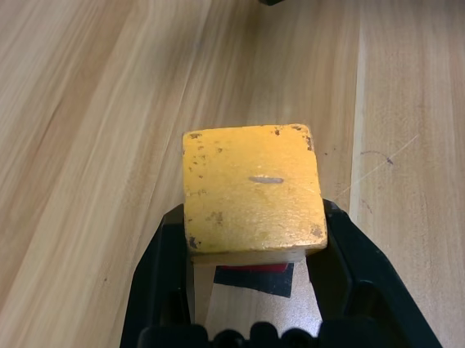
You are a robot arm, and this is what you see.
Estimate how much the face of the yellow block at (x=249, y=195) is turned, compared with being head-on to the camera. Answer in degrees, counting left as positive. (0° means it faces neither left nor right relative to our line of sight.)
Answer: -4
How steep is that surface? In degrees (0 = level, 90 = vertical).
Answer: 6 degrees.
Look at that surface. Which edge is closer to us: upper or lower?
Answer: The lower edge.
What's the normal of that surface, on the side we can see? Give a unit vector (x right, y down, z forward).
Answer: (0.01, -0.35, -0.94)
